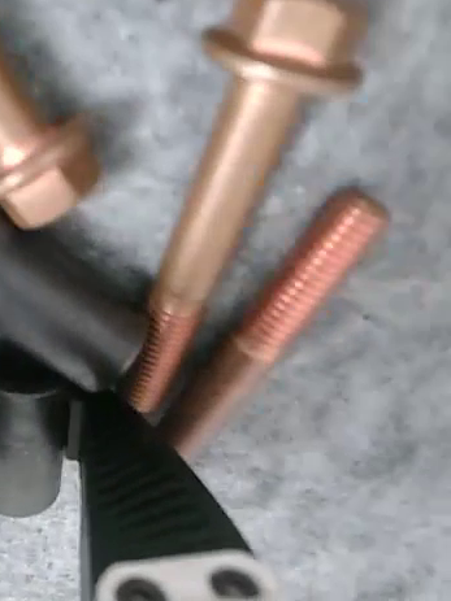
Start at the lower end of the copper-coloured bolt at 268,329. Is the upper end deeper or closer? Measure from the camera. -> closer
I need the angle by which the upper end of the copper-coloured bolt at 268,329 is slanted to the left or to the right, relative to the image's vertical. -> 37 degrees to the right
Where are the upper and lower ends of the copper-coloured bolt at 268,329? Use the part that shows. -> 370,196 and 175,450
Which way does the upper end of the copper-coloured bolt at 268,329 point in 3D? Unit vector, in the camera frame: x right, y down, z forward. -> [0.51, -0.78, -0.37]
